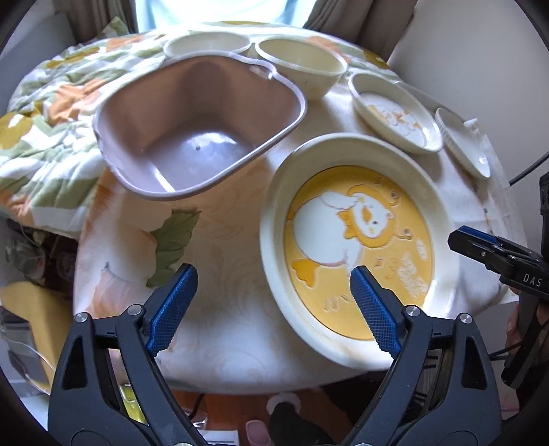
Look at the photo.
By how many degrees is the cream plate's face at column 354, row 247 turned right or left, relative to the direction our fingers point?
Right by 12 degrees
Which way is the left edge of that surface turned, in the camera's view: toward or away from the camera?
Toward the camera
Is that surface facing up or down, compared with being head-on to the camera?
Up
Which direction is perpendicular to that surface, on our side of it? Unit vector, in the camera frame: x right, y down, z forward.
x=0.17, y=-0.37, z=-0.91
